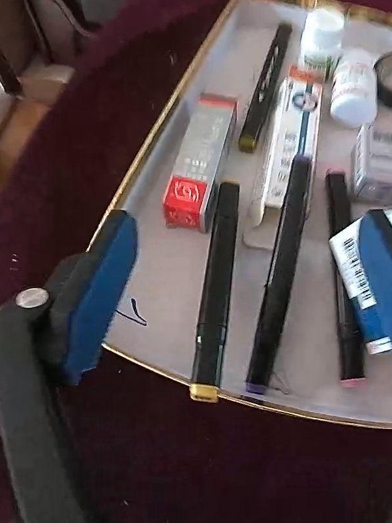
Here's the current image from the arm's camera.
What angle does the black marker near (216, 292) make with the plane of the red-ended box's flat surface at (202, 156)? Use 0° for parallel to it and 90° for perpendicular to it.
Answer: 14°
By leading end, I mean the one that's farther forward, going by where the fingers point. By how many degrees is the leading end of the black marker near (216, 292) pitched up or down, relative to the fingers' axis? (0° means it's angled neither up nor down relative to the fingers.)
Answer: up by 21°
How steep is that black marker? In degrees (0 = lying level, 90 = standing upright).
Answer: 15°
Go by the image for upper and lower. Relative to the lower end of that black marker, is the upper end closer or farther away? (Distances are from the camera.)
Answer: farther away
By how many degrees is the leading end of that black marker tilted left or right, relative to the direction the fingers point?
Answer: right by 5°
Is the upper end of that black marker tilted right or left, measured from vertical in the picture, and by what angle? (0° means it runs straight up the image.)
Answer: right by 7°
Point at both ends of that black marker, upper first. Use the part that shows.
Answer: (230, 182) and (202, 401)
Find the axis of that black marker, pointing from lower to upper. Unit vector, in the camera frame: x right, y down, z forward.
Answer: x=0.15, y=-0.84, z=0.53
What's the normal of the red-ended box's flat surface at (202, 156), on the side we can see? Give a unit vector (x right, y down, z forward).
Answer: x=-0.06, y=-0.31, z=-0.95
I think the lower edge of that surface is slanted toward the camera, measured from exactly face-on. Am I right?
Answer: yep
